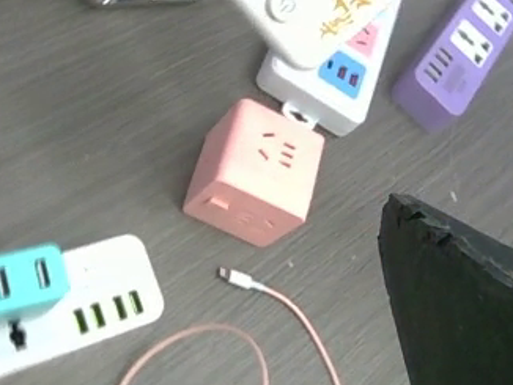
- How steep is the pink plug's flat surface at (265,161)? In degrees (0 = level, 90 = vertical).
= 0 degrees
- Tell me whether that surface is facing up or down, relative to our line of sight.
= Up
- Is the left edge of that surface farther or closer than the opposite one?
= Closer
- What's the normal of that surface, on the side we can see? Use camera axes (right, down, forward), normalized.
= (0.44, -0.33, -0.83)
